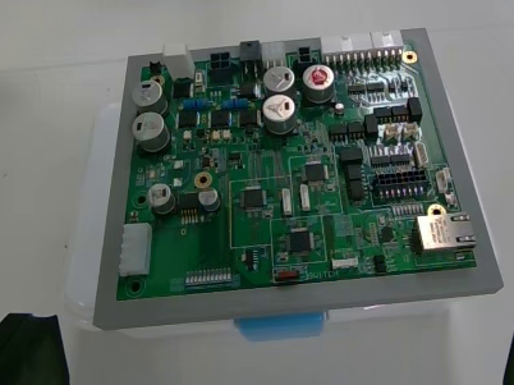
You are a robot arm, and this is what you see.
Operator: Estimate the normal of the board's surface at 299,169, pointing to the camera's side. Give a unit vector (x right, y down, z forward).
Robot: [-0.12, -0.38, -0.92]
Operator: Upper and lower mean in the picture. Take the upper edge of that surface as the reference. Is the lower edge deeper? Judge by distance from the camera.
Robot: No
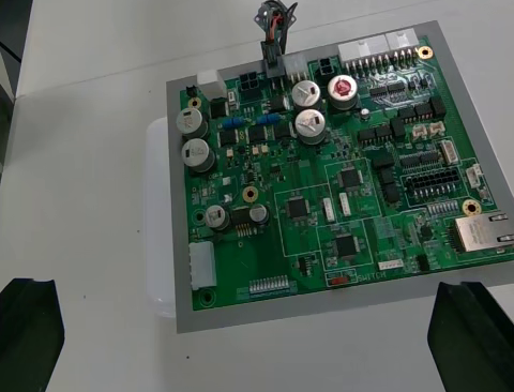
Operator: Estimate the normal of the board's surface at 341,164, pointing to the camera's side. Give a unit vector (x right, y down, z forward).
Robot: [-0.20, -0.20, -0.96]
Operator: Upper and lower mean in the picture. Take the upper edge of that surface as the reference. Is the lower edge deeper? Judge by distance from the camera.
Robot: No
